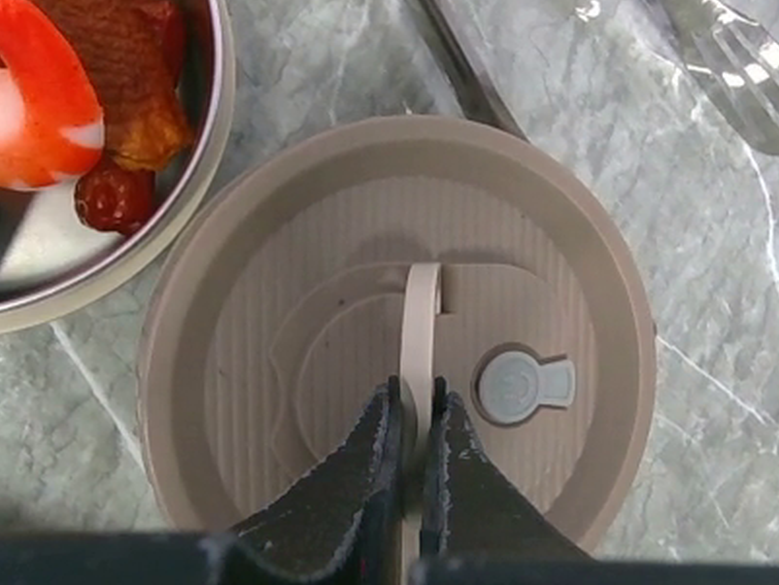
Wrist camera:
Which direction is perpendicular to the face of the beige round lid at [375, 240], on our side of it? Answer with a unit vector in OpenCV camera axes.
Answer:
x=0.19, y=-0.06, z=-0.98
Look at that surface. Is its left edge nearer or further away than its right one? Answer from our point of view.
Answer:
nearer
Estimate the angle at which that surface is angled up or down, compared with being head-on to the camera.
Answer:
up by 8 deg
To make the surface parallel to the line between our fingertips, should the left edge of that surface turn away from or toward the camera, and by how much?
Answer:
turn it away from the camera by 17 deg
